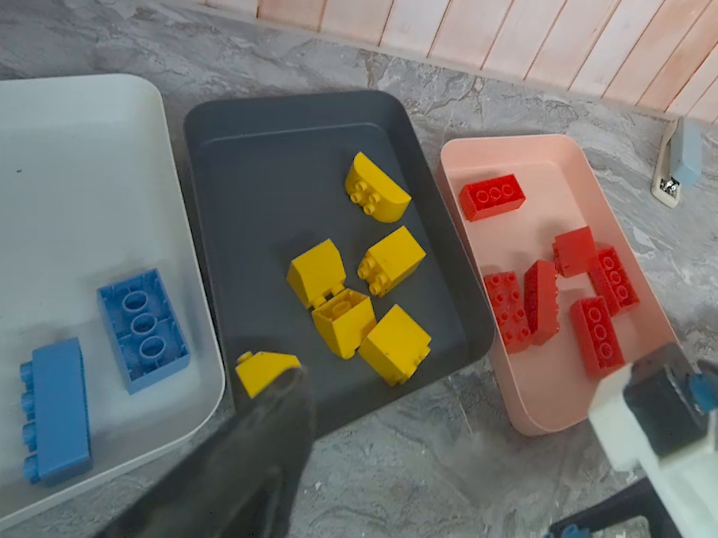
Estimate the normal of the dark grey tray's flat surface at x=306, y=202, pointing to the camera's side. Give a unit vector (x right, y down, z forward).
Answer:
[0.18, -0.45, -0.88]
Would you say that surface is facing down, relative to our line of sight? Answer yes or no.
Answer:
No.
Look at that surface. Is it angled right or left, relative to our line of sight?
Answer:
Right.
